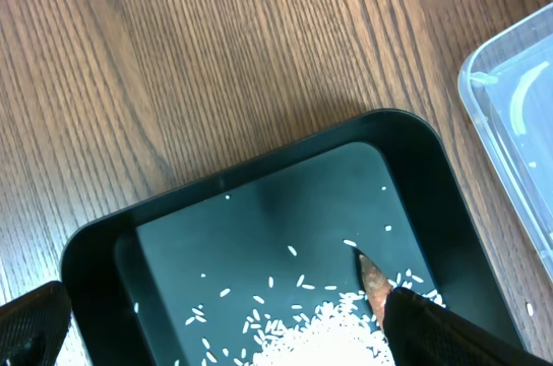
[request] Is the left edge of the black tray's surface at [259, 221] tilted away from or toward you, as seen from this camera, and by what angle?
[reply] 0°.
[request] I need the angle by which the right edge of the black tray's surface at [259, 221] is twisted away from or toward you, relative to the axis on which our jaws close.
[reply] Toward me by 5°.
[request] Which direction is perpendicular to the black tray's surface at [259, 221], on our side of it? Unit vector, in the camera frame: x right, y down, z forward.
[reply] x=0.06, y=0.00, z=-1.00
